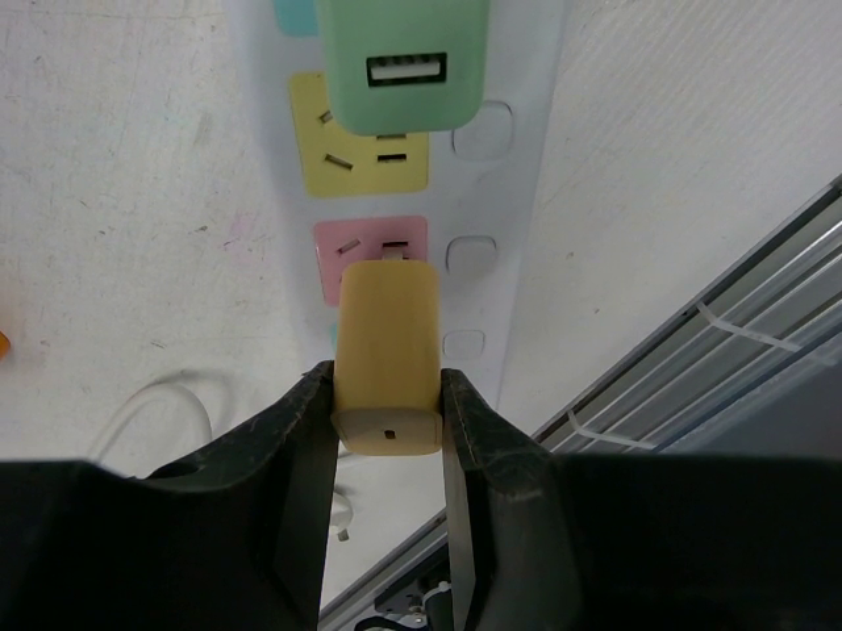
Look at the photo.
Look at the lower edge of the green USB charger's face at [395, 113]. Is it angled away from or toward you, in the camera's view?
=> Away.
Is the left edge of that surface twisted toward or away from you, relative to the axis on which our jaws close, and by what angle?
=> 6 degrees toward.
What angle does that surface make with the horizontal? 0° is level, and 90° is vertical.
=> 4 degrees.
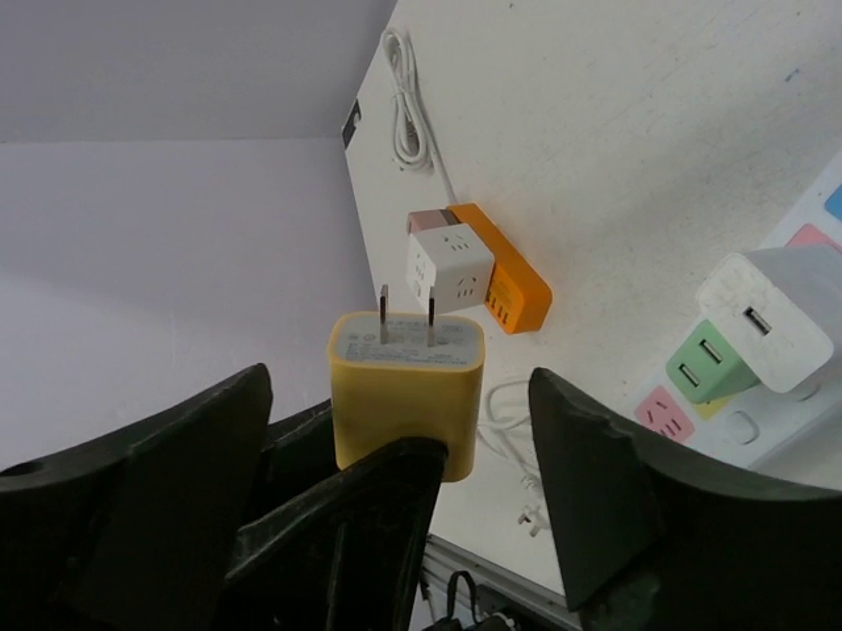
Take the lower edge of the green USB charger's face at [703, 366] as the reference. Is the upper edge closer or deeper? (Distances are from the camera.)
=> Closer.
